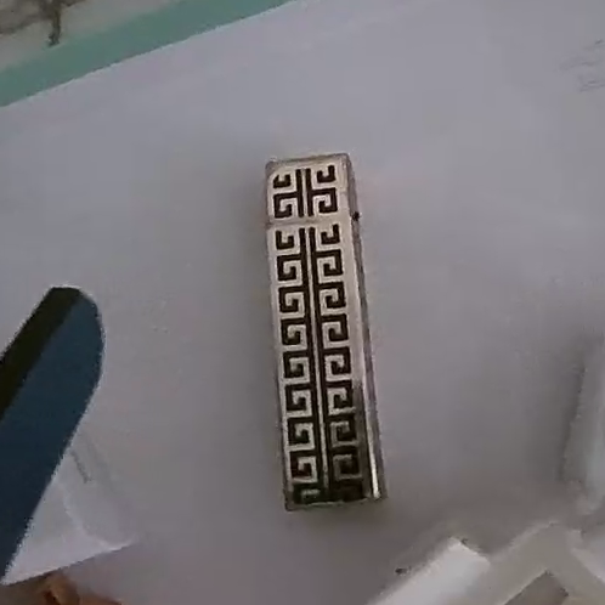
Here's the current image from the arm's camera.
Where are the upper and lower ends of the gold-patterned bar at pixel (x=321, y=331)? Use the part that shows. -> (x=306, y=156) and (x=337, y=504)
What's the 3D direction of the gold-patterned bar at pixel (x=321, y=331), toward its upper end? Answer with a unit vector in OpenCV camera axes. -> [-0.08, -0.98, 0.18]
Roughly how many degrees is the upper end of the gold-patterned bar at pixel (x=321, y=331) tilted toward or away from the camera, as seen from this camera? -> away by 8°
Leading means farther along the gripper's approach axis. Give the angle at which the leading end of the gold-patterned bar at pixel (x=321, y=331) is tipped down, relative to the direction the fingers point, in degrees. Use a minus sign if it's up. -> -49
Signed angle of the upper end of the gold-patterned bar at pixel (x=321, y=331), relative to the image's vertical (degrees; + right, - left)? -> -5
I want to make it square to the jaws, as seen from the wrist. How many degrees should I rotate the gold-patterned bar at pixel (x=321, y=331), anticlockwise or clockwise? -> turn it clockwise by 7°
